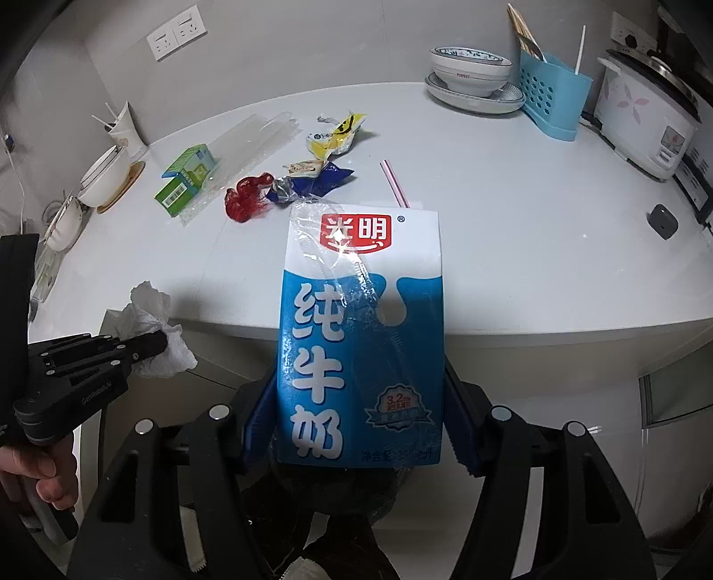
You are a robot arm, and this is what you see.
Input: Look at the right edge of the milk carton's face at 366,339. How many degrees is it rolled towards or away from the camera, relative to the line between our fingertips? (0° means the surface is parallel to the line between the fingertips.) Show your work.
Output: Normal (right, down, forward): [0.01, -0.25, -0.97]
Line between the fingertips: [1.00, 0.00, -0.02]
Result: 2 degrees away.
